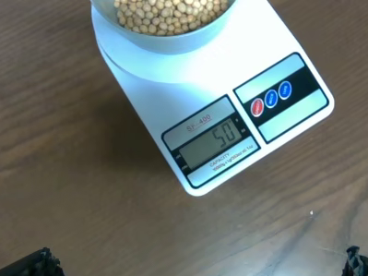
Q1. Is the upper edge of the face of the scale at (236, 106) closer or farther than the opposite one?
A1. Farther

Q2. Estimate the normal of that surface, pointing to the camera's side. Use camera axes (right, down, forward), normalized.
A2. [-0.04, -0.15, -0.99]

